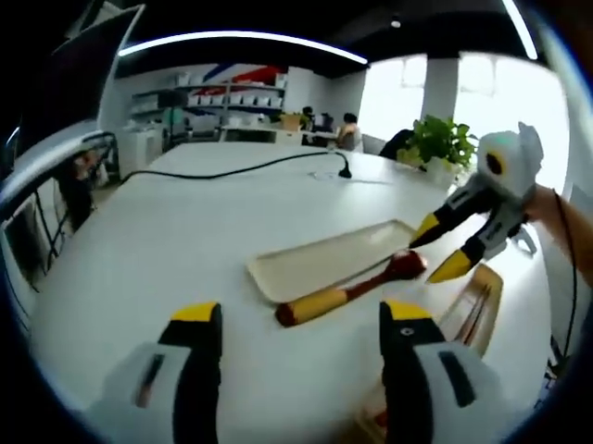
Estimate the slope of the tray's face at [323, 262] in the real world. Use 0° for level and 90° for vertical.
0°
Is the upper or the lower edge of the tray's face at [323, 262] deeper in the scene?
Upper
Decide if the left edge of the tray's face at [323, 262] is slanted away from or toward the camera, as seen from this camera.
Toward
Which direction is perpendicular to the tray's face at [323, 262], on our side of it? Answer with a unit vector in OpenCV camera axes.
[0.13, -0.87, -0.48]
